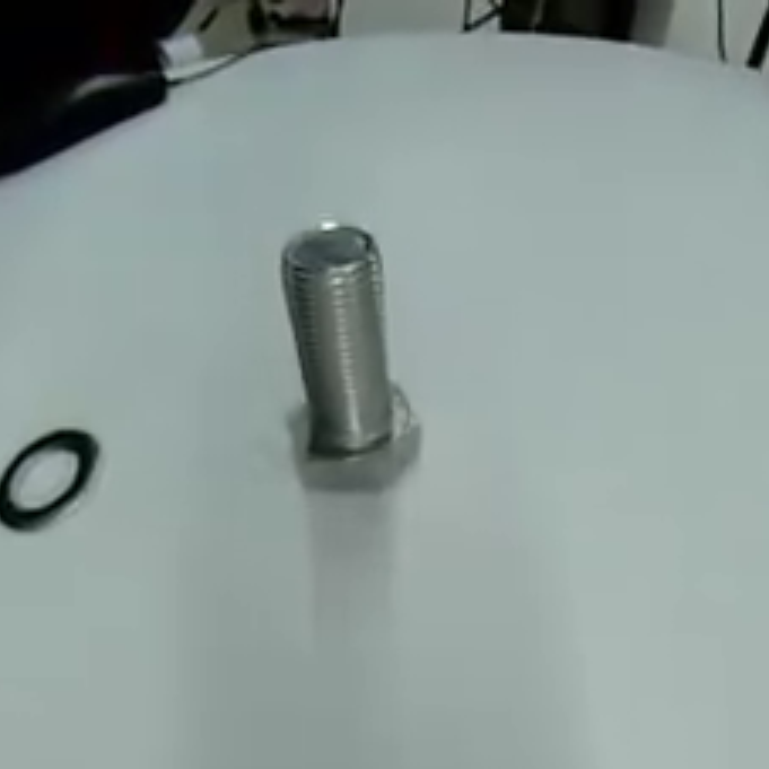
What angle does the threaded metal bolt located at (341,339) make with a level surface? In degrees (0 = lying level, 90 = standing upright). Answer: 87°
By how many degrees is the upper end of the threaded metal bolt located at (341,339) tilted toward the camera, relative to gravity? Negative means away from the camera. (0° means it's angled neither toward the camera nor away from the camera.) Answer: -3
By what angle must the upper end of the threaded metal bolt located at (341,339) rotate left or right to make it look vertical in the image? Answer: turn it right by 9°
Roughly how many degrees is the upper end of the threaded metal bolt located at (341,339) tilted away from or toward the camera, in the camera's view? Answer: toward the camera by 40°
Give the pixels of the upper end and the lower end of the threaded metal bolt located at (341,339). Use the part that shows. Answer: (323,224) and (359,455)
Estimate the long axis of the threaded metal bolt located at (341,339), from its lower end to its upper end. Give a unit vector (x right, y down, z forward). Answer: [-0.08, -0.73, -0.68]
